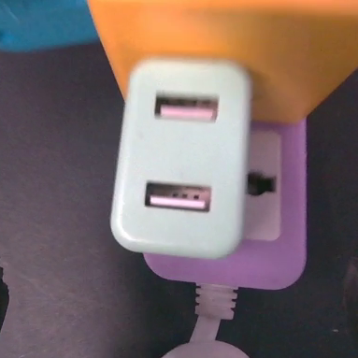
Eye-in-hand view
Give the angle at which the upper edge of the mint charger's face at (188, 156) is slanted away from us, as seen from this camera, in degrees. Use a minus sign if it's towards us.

13

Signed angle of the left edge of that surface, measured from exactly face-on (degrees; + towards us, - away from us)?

-3

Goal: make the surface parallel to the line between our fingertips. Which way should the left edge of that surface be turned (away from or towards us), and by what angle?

turn it towards us by 5 degrees

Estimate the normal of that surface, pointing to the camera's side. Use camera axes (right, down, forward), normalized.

(-0.07, -0.16, -0.99)

